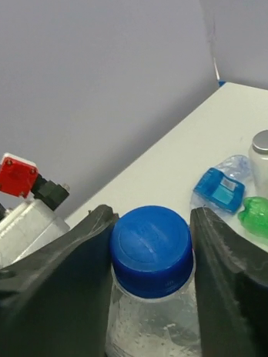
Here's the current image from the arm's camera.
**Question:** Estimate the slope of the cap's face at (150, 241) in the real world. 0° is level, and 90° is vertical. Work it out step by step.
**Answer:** Normal (right, down, forward): x=-0.14, y=-0.65, z=-0.74
Up: x=-0.36, y=-0.69, z=-0.63
Result: 15 degrees.

